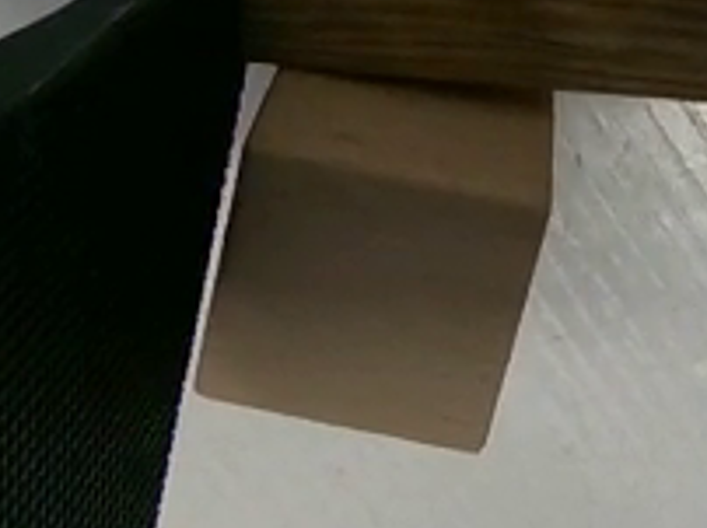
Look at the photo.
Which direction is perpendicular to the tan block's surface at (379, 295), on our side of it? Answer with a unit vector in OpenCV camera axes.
(-0.12, 0.56, -0.82)

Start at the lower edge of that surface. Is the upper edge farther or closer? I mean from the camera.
closer

